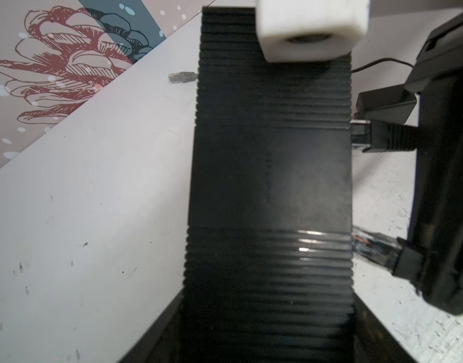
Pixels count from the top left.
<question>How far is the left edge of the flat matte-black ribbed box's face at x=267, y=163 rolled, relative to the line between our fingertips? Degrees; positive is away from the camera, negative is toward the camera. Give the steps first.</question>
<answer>Normal (right, down, forward): x=-0.17, y=-0.02, z=-0.99
Line between the fingertips: x=0.99, y=0.00, z=-0.15
Result: 1</answer>
